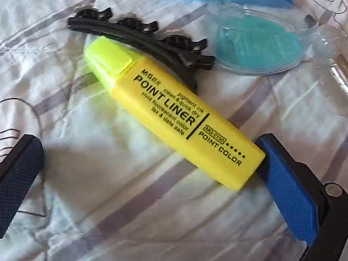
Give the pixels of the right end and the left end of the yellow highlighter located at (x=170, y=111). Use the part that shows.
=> (x=251, y=175) and (x=90, y=43)
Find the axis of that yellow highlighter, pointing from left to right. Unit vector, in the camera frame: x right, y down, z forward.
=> [0.75, 0.64, -0.18]
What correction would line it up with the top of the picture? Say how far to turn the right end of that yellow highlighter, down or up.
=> turn it 39 degrees up
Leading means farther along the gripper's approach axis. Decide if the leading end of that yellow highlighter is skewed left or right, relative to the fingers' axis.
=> left
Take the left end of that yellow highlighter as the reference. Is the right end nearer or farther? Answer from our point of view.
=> nearer
